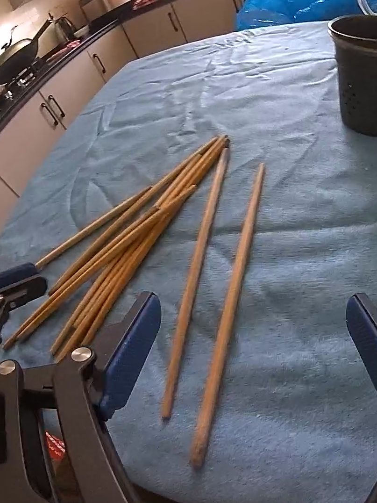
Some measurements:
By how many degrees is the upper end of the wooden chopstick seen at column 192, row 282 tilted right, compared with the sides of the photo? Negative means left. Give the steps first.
Ends: upper column 227, row 146; lower column 164, row 418
Result: 13
